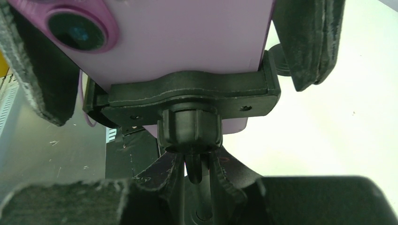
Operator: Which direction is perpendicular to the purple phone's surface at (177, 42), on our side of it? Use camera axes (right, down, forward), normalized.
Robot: x=0.06, y=0.87, z=-0.49
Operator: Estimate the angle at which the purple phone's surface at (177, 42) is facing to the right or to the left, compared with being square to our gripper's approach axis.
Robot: to the right by 4°
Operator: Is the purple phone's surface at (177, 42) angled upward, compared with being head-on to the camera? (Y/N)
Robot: N
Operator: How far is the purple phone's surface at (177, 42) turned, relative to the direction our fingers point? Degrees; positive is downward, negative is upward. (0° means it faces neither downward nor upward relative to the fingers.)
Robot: 11
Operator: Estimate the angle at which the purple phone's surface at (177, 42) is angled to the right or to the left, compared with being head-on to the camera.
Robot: 0°
